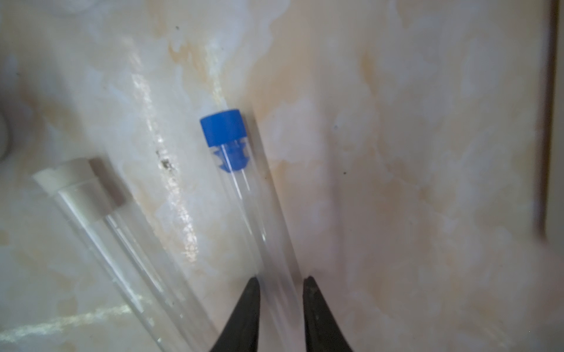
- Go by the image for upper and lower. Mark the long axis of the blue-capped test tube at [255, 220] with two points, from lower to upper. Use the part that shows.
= [300, 349] and [218, 112]
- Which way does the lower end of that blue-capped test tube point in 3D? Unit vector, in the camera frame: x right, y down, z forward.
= [0.29, 0.92, 0.25]
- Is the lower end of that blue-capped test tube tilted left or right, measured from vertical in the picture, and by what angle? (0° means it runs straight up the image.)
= 19 degrees right
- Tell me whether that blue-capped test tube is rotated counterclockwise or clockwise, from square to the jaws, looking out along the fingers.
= counterclockwise
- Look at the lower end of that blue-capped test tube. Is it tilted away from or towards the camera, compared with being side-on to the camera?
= away
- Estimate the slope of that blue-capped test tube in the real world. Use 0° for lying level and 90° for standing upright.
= 2 degrees
